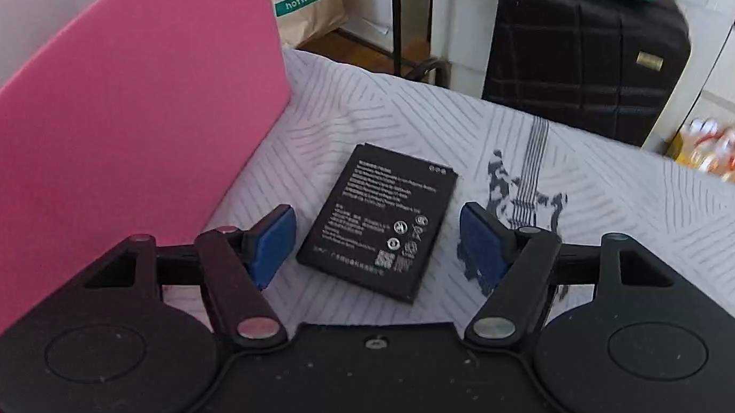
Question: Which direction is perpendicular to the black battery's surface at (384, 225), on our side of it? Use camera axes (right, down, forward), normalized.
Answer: (-0.06, -0.49, -0.87)

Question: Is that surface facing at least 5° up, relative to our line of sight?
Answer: Yes.

